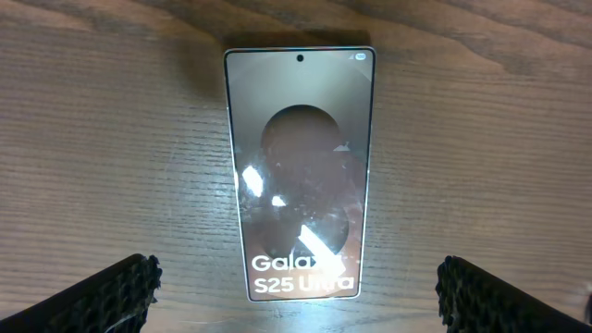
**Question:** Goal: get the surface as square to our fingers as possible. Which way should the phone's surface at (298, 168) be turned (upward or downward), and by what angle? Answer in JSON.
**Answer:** {"turn": "down", "degrees": 5}

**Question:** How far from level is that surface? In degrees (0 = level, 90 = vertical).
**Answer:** 2 degrees

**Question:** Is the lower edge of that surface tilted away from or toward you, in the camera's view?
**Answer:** away

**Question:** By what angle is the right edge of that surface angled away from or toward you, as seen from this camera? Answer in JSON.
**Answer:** {"direction": "away", "degrees": 3}

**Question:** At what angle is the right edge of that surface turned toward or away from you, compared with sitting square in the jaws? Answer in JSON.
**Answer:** {"direction": "away", "degrees": 3}

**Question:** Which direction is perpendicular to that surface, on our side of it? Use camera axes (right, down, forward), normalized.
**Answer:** x=0.04, y=0.36, z=-0.93

